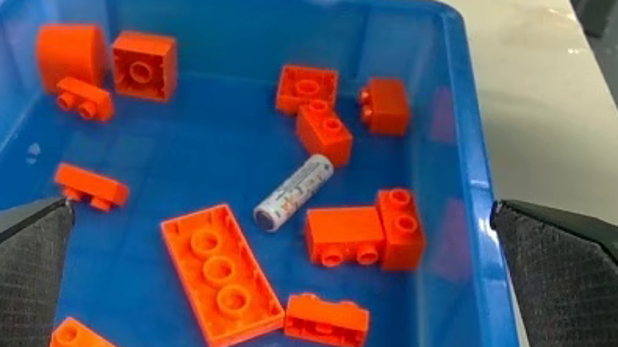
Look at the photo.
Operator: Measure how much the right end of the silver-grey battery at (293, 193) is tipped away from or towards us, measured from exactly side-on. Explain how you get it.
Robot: Ends: right (328, 159); left (259, 226)
Axis, left to right (right, down, forward): x=0.55, y=-0.54, z=0.64
Result: 38 degrees away
